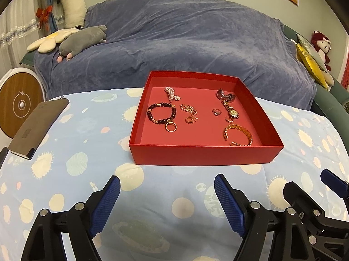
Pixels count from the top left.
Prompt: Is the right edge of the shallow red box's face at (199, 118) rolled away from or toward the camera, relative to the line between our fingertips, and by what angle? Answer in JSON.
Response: {"direction": "toward", "degrees": 1}

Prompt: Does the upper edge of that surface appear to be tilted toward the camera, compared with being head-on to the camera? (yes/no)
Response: No.

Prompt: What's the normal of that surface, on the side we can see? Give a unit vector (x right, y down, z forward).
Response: x=0.04, y=-0.69, z=-0.73

